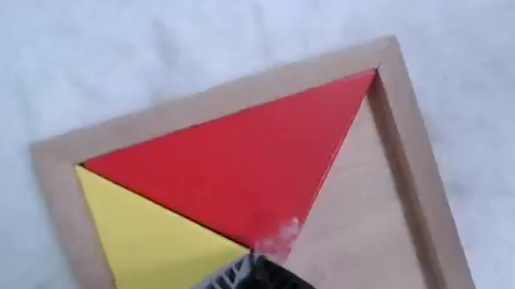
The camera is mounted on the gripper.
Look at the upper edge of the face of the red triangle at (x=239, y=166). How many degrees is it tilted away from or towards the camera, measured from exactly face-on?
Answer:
Away by 3 degrees
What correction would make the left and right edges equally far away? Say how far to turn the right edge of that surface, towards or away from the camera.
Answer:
Turn it towards the camera by 1 degree
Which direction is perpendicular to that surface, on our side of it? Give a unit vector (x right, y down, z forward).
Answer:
(0.05, -0.11, -0.99)
